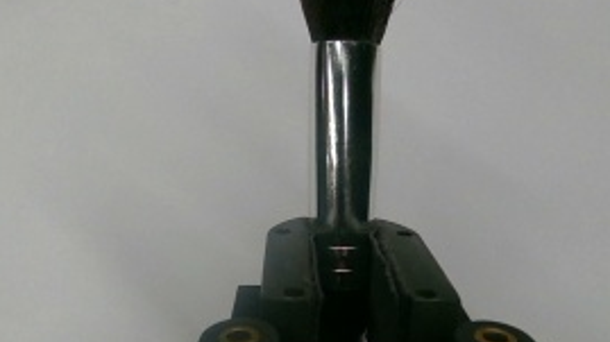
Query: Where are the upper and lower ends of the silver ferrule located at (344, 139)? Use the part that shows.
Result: (345, 41) and (343, 230)
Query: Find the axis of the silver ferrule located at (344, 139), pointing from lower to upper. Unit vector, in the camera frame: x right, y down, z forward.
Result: x=0.00, y=-1.00, z=-0.08
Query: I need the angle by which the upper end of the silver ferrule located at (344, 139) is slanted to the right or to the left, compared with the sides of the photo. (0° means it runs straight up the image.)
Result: To the right by 1 deg.
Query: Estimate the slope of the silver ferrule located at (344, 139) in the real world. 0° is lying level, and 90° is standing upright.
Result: 35 deg.
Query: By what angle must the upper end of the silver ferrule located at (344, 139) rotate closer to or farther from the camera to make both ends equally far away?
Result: Turn it farther from the camera by 1 deg.
